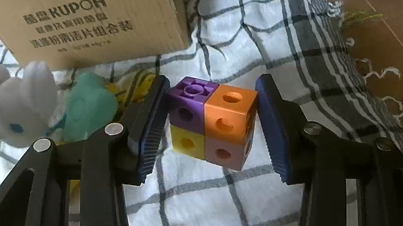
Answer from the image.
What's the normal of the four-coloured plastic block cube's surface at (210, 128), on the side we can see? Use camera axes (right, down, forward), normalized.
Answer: (-0.37, 0.64, -0.68)
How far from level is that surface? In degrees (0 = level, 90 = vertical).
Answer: 66 deg
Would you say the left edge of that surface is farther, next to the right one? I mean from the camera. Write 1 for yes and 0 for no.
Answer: 1
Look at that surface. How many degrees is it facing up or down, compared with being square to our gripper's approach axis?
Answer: 6 deg down
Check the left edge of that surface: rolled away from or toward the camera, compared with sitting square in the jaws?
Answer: Away
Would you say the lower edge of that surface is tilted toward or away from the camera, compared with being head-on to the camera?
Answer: Away
